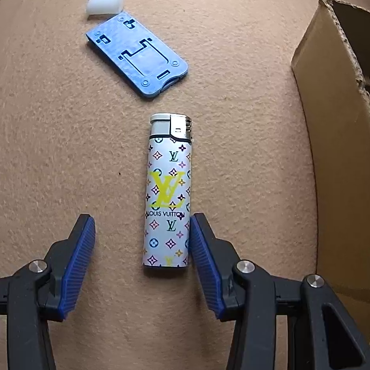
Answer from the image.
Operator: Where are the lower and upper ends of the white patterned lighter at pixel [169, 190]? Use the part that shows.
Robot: [164, 267] and [171, 113]
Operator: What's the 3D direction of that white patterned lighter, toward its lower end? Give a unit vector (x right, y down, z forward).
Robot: (-0.02, 0.98, -0.19)
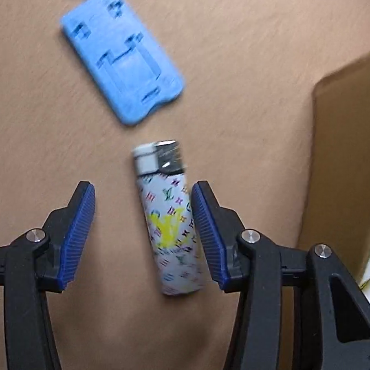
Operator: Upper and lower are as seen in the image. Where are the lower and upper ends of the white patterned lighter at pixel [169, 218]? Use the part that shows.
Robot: [183, 293] and [154, 142]
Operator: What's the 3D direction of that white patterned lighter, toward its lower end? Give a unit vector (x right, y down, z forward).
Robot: (0.19, 0.97, 0.16)
